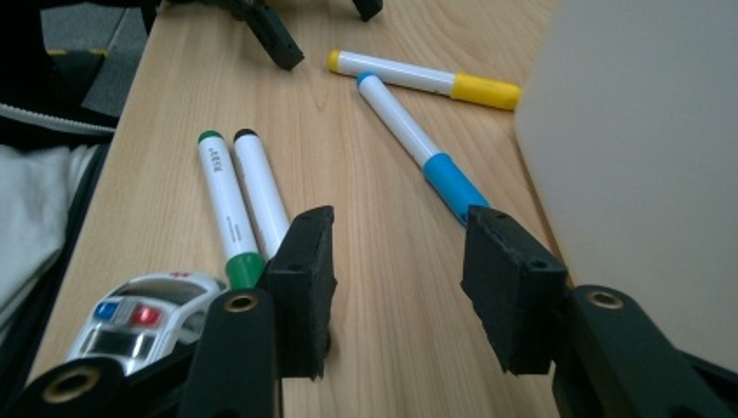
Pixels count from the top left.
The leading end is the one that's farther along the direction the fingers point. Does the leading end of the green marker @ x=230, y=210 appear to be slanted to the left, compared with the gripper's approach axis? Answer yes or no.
yes

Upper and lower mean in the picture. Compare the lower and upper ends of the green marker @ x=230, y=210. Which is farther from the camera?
the upper end

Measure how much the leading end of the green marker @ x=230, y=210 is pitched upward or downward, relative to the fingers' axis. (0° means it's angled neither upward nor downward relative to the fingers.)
36° upward

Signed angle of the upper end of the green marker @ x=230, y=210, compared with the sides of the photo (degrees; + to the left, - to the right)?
16

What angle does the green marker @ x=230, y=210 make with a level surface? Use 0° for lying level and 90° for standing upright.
1°

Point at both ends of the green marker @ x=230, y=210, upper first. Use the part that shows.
x=208, y=131 and x=252, y=287

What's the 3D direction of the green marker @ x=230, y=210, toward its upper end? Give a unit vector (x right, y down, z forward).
[-0.41, -0.74, 0.54]

